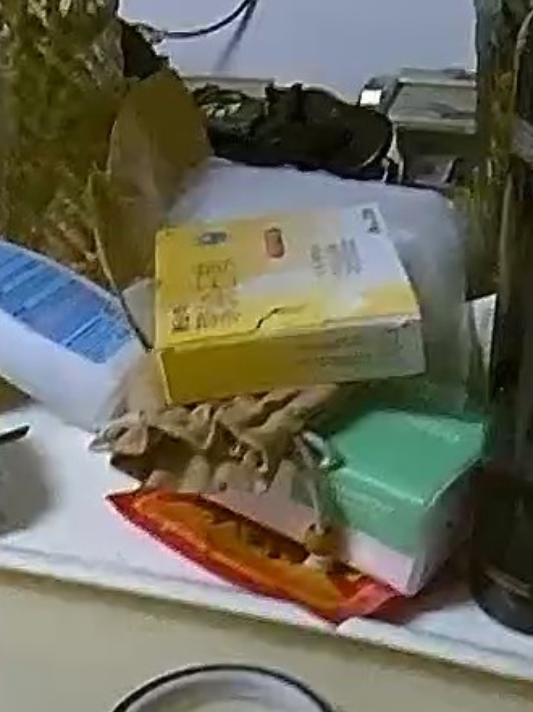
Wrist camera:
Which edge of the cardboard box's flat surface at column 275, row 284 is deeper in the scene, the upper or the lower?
the upper edge

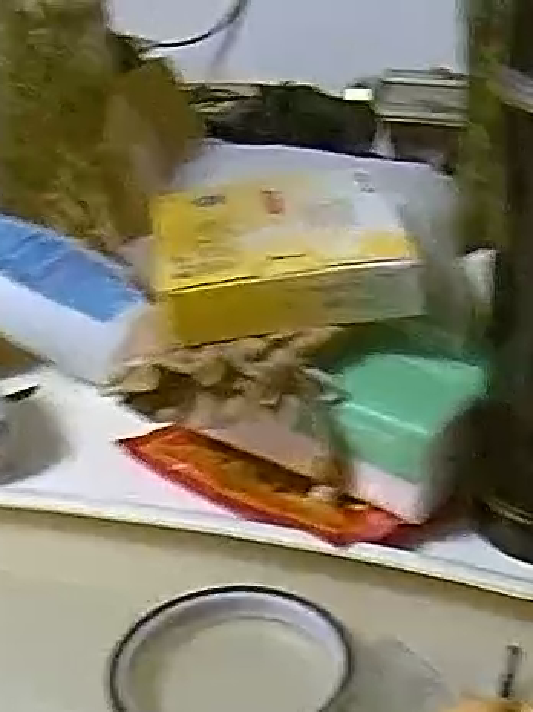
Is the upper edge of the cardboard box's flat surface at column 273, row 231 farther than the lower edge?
yes

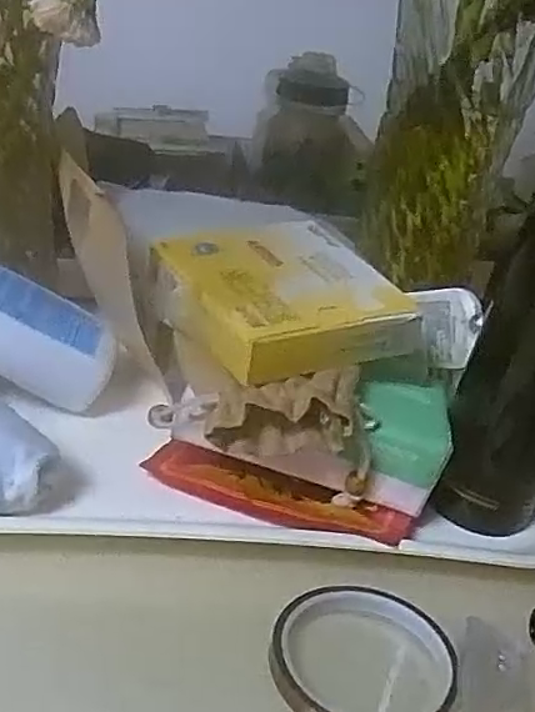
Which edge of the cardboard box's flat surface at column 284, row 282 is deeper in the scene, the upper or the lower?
the upper edge

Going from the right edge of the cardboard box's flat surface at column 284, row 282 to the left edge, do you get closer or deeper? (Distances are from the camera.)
closer

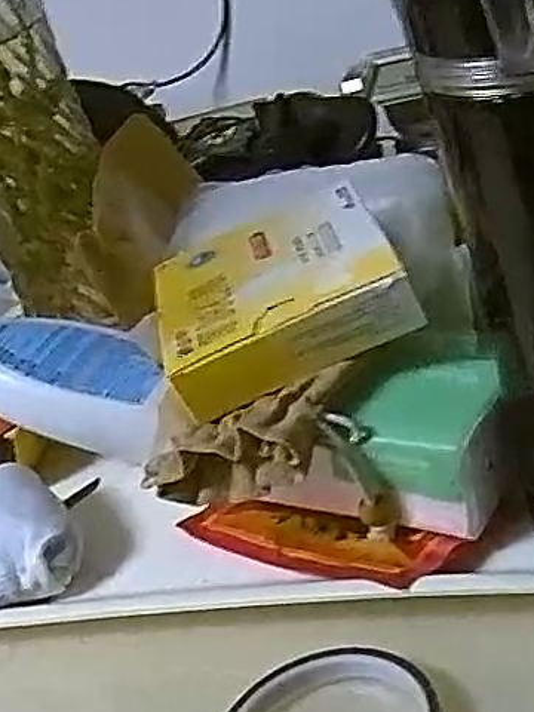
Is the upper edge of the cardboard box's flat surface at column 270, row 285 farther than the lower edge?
yes

